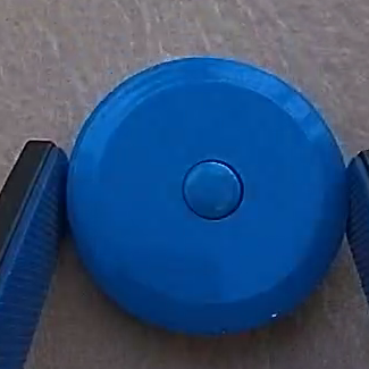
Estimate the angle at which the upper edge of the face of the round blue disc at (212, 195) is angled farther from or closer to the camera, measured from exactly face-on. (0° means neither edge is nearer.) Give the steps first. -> Normal (right, down, forward): x=0.10, y=-0.07, z=-0.99
Result: farther by 3 degrees
